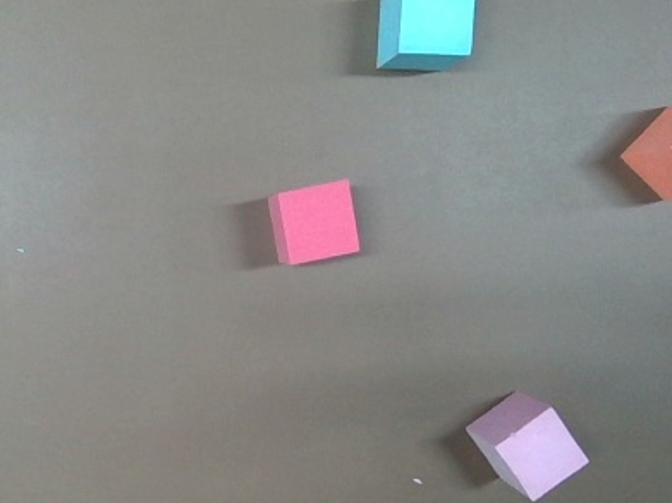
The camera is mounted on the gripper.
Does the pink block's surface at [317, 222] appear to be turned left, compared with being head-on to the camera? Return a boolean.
false
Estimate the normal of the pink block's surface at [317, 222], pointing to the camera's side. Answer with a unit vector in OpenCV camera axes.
x=0.26, y=0.01, z=-0.97
